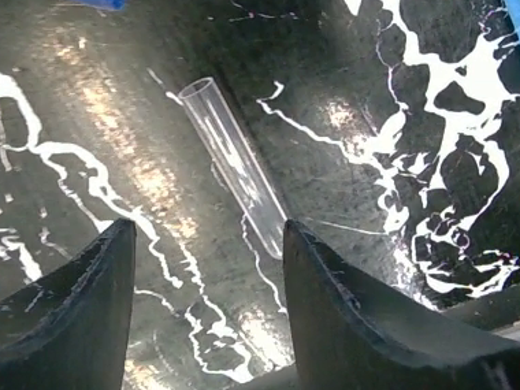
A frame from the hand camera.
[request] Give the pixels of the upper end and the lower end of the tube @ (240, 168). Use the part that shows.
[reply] (194, 82) and (286, 255)
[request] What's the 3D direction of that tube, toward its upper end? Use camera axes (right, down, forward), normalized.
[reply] [-0.41, -0.78, -0.47]
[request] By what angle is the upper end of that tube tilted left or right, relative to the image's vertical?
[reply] 28 deg left
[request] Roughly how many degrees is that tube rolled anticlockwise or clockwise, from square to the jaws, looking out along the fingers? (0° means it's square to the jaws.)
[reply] 28 deg anticlockwise
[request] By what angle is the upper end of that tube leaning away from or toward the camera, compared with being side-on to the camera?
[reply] 25 deg toward the camera
